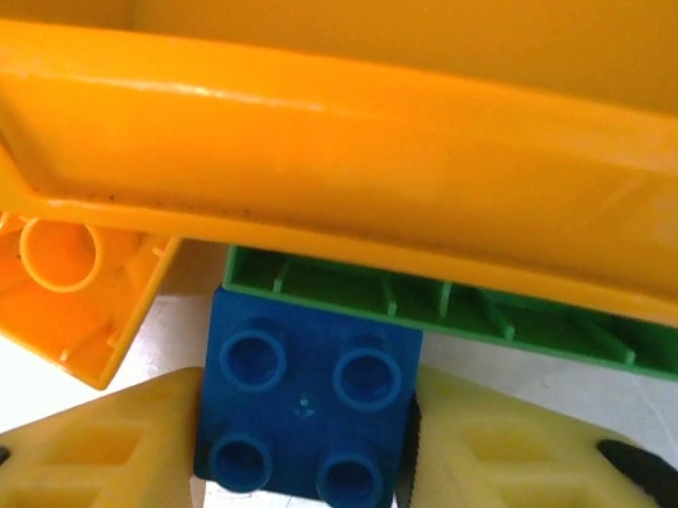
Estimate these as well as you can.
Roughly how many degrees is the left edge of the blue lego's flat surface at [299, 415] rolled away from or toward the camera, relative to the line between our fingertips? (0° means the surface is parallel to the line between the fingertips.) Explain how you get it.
Normal (right, down, forward): [0.01, 0.18, -0.98]
Line between the fingertips: [1.00, -0.02, 0.08]
Result: 4 deg away

